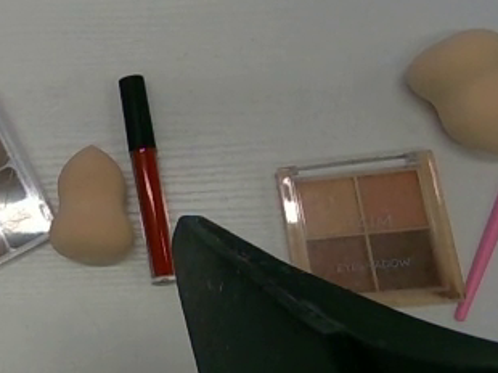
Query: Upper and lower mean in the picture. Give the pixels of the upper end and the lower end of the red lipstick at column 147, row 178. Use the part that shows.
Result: column 130, row 75 and column 164, row 283
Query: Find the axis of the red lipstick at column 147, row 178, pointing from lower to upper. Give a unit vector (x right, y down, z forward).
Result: [-0.17, -0.98, 0.10]
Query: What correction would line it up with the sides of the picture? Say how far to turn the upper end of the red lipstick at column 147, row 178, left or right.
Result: Turn it right by 9°
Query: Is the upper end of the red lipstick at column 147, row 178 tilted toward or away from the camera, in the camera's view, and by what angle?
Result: Away by 8°
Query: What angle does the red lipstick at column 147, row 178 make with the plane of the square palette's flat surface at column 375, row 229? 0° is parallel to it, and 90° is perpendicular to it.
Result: 2°
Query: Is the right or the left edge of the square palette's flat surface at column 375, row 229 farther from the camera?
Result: Right
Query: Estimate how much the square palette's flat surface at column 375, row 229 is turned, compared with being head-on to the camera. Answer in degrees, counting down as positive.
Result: -6
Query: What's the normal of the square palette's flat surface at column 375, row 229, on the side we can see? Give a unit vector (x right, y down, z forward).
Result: [0.12, -0.15, -0.98]
